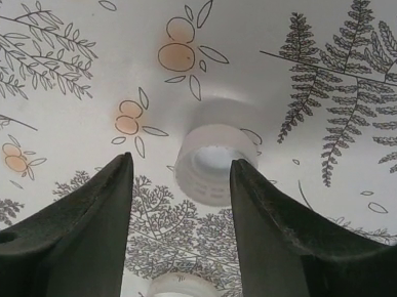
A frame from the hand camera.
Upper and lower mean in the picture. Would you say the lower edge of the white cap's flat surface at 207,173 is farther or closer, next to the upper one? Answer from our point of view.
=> farther
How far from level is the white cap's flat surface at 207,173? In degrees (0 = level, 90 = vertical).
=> 2 degrees
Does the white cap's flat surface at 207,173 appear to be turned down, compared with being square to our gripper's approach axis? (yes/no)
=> no
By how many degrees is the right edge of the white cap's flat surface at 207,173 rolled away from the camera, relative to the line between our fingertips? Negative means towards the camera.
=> -11
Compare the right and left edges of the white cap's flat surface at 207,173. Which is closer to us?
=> the right edge
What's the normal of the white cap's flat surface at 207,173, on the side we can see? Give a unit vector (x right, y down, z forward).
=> x=-0.17, y=0.63, z=-0.76
